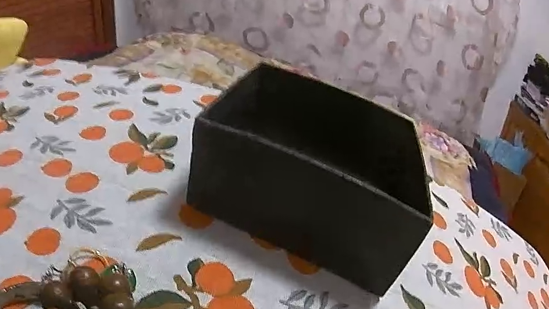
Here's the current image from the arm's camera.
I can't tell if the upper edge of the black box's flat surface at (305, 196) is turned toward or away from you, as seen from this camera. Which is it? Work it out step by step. Normal (right, down, forward): x=-0.26, y=0.45, z=-0.85
Result: Toward
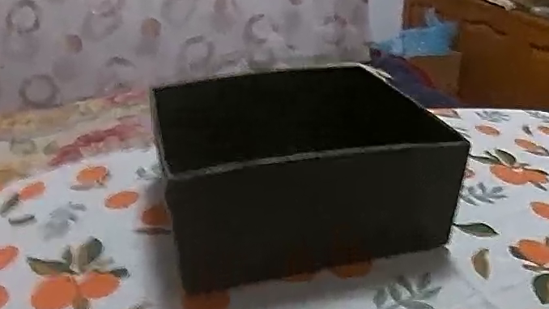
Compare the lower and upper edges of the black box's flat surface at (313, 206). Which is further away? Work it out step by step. Normal (right, down, forward): x=0.27, y=0.42, z=-0.87
Result: Lower
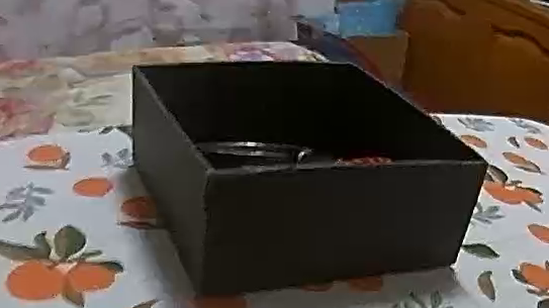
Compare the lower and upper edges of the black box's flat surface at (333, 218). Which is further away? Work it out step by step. Normal (right, down, forward): x=0.38, y=0.45, z=-0.81
Result: Lower
